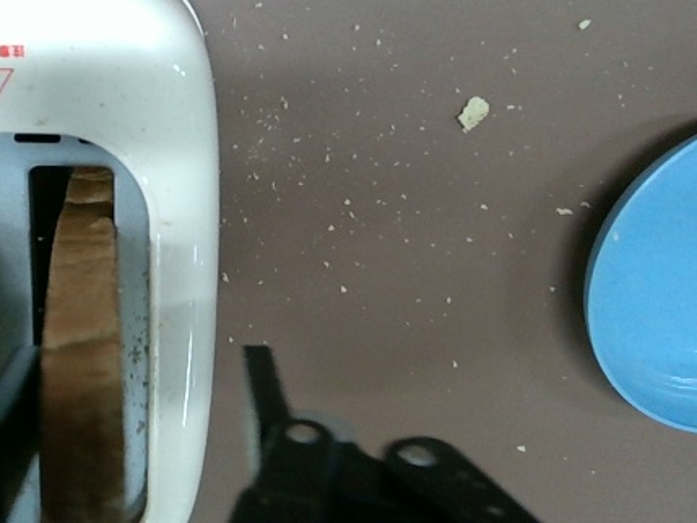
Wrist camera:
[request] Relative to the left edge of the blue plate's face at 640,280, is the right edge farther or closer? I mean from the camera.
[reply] farther
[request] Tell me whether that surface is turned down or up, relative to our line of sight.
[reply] down
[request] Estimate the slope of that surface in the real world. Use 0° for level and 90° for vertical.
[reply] 3 degrees
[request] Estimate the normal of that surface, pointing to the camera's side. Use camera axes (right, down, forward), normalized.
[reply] (0.32, 0.39, -0.86)
